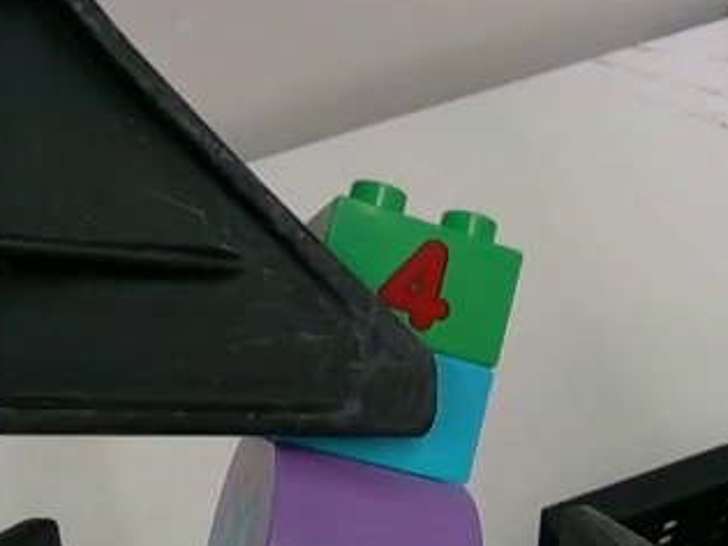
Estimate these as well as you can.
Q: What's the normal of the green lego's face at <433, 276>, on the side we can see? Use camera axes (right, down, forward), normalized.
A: [0.24, -0.18, -0.95]
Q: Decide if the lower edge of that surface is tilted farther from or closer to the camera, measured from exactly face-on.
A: Closer.
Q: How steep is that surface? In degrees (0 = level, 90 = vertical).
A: 40°.
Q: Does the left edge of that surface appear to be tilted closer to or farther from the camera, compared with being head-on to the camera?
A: Closer.
